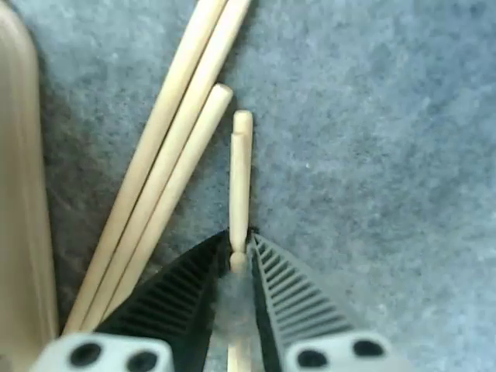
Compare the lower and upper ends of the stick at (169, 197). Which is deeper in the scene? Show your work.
Ends: lower (104, 318); upper (227, 87)
Axis, upper to lower (right, down, forward): (-0.49, 0.78, 0.39)
Result: lower
